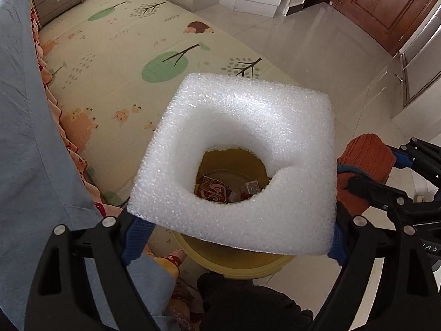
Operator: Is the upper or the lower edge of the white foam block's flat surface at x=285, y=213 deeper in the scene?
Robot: upper
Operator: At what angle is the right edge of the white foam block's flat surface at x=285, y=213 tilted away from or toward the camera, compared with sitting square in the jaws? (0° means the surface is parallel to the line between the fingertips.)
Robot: toward by 1°
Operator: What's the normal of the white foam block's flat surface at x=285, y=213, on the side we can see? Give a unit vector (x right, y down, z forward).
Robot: [-0.07, -0.40, -0.91]
